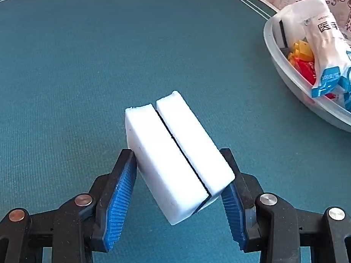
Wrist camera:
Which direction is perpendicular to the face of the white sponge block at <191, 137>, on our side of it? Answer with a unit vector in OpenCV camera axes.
x=0.06, y=-0.42, z=-0.90
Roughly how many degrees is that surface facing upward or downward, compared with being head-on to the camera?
Upward by 24 degrees
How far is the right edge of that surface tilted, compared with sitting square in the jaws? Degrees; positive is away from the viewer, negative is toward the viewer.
3
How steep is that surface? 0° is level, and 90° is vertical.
9 degrees
